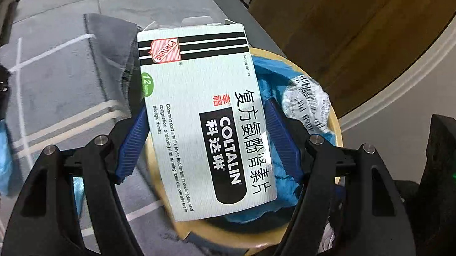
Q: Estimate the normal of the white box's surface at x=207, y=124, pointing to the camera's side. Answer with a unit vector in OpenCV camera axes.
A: [0.29, 0.09, -0.95]
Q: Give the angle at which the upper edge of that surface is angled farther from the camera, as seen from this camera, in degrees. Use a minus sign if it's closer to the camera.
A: -4
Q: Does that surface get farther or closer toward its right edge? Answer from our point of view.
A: Farther.
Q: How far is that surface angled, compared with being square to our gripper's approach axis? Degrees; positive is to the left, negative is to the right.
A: -12
